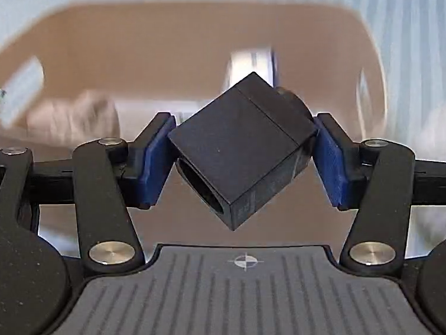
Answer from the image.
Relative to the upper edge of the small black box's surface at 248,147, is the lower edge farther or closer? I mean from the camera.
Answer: closer
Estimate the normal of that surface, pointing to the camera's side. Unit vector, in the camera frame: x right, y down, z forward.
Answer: x=-0.03, y=-0.29, z=-0.96
